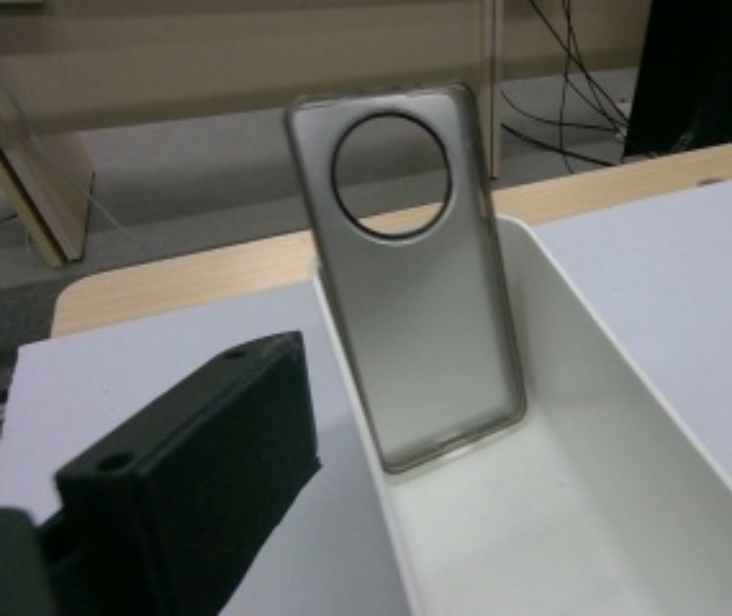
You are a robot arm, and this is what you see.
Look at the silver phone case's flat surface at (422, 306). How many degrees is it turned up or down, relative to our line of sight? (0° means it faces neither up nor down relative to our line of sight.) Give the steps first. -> Normal (right, down, forward): x=0.25, y=0.18, z=-0.95
Result: 11° down
